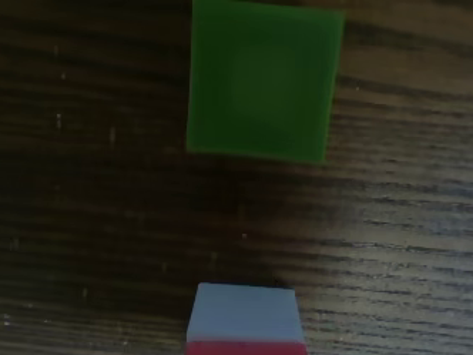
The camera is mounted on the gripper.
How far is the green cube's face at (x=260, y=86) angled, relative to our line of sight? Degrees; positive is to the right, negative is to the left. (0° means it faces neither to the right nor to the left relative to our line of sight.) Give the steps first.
Normal (right, down, forward): [0.00, 0.22, -0.98]
Result: 3
